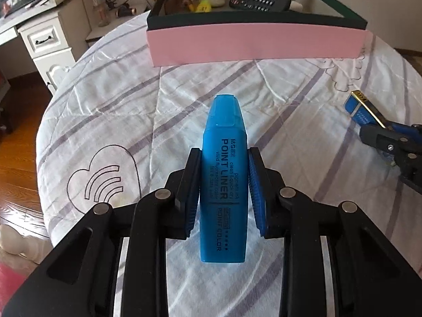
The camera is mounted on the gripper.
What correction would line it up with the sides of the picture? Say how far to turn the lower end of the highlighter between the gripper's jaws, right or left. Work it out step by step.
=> Ends: lower column 223, row 262; upper column 223, row 94
Result: 0 degrees
